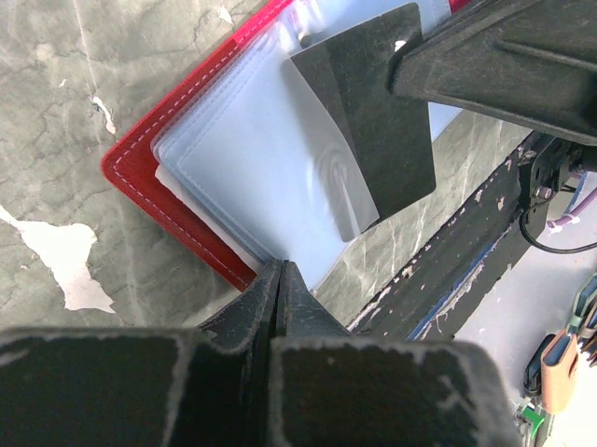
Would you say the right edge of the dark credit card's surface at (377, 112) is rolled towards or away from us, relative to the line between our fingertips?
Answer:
Away.
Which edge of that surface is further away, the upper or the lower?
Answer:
Lower.
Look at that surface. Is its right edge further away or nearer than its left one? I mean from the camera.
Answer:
Further away.
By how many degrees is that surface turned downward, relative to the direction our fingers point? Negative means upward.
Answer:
-18
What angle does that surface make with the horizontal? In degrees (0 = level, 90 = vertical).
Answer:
16 deg.
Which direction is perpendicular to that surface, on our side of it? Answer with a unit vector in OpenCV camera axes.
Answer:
x=0.39, y=0.47, z=-0.79
